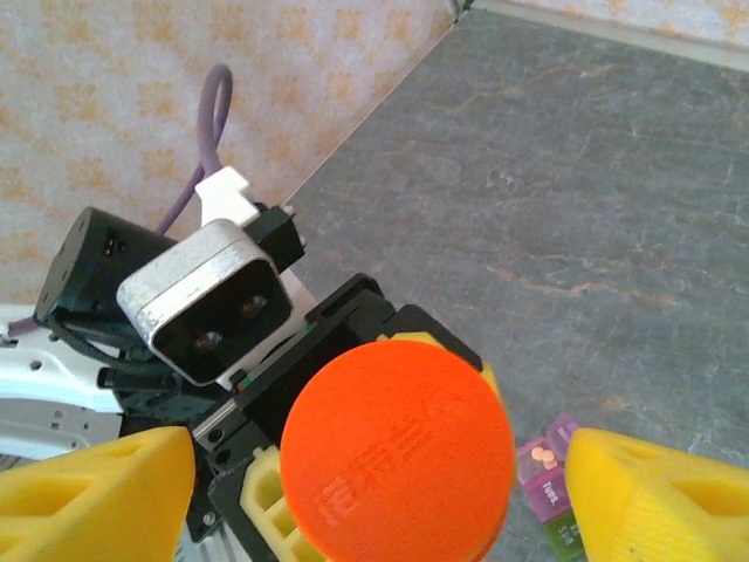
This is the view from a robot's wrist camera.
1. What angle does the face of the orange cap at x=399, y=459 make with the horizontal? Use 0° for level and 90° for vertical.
26 degrees
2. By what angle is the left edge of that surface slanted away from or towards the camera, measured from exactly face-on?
Away from the camera by 1 degree
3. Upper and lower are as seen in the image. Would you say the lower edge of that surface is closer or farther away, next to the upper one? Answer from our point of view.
Closer
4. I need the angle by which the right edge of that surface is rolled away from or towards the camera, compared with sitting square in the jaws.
Towards the camera by 3 degrees
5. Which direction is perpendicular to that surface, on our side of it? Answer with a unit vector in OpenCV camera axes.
[-0.07, -0.54, -0.84]
